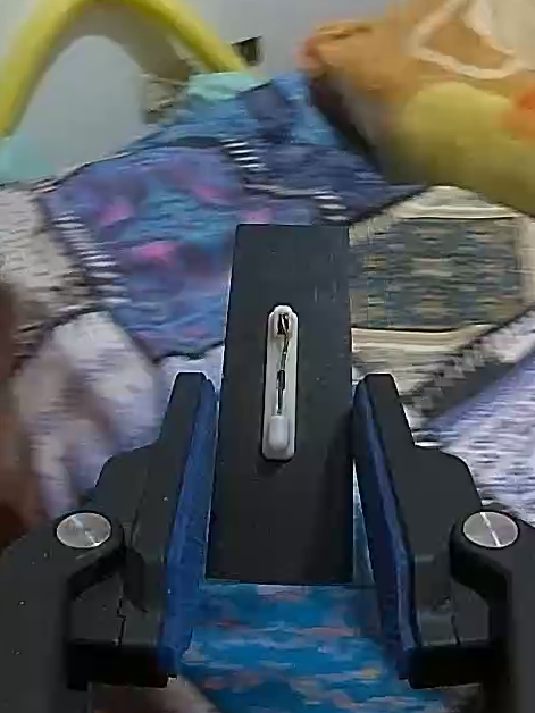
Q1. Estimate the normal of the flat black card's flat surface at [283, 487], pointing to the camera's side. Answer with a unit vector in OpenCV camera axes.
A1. (0.03, -0.46, -0.89)

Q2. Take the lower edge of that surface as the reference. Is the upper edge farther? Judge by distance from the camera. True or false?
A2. true

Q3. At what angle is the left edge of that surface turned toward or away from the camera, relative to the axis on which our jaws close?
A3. toward the camera by 2°

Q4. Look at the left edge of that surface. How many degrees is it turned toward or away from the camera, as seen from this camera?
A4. toward the camera by 3°

